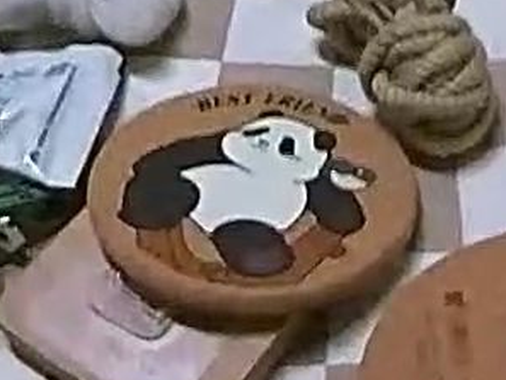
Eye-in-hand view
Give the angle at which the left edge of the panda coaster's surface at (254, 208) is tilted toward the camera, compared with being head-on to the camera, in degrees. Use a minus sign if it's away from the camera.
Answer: 1
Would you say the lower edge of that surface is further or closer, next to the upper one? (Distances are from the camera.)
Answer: closer
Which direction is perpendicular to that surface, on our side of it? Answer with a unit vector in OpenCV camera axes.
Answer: [0.02, -0.74, -0.67]
